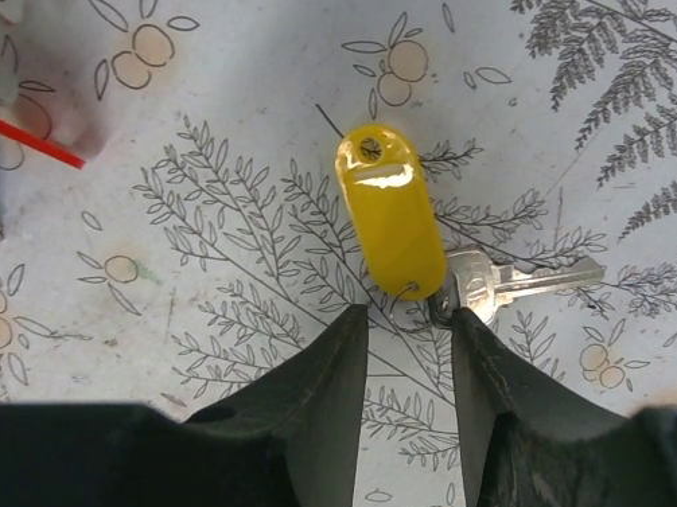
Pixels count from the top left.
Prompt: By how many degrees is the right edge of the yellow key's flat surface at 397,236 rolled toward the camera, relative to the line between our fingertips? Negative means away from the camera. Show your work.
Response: Normal (right, down, forward): (-0.08, 0.41, -0.91)
Line between the fingertips: (0.99, 0.00, -0.15)
Result: -3

